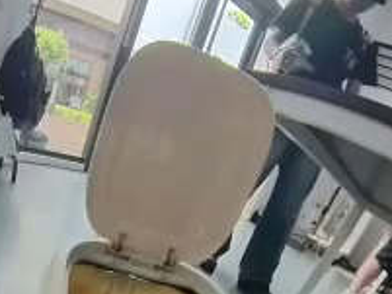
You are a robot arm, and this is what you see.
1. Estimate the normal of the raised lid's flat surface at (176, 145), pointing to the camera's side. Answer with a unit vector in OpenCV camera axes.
x=0.34, y=0.08, z=-0.94
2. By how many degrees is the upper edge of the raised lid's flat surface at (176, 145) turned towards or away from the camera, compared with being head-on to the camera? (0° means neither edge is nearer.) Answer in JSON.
{"direction": "towards", "degrees": 4}
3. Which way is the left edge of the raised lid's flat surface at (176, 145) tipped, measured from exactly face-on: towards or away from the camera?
Towards.
